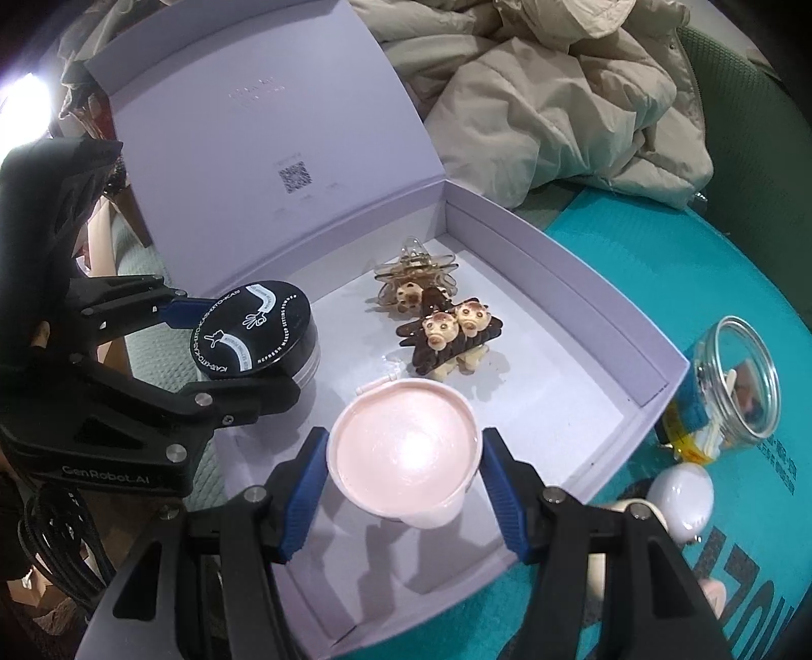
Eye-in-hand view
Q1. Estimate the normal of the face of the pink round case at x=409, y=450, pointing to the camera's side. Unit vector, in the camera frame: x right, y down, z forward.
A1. (-0.09, -0.72, -0.68)

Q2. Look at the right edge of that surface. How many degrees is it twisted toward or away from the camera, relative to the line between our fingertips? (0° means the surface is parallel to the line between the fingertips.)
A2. 6 deg toward

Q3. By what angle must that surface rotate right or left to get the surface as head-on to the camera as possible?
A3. turn it 5 deg right

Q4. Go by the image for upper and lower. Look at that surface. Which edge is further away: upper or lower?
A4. upper

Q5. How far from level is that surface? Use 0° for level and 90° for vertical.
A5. 11 deg

